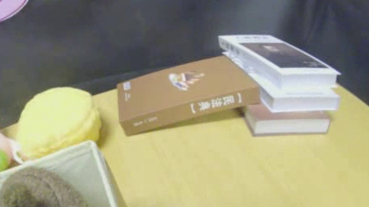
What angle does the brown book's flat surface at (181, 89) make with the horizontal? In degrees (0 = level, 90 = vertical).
10 deg

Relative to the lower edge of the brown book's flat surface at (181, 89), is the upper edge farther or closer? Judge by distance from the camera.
farther

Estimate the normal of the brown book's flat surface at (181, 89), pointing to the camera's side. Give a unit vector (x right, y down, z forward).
x=-0.21, y=-0.80, z=-0.57

